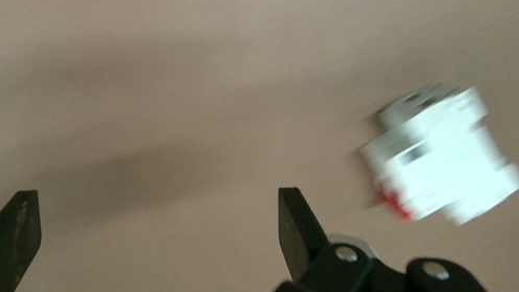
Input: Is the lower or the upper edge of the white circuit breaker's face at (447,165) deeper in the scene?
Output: lower
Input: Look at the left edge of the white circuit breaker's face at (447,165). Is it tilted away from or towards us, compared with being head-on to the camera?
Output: towards
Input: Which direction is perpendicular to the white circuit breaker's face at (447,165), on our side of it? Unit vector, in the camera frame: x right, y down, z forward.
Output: [0.20, 0.25, -0.95]
